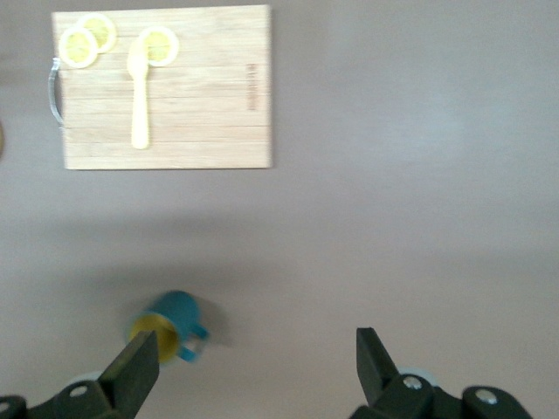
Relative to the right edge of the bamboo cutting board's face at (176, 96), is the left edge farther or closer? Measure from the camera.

farther

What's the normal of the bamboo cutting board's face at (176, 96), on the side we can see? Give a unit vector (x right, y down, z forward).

[-0.07, 0.14, -0.99]

